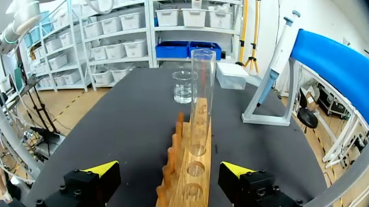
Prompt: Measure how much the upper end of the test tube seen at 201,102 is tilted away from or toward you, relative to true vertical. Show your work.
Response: Ends: upper 203,49; lower 196,155
Axis, lower to upper (right, down, forward): x=-0.01, y=-0.86, z=-0.50
Up: x=0.01, y=-0.85, z=-0.53
Result: Away by 2°.

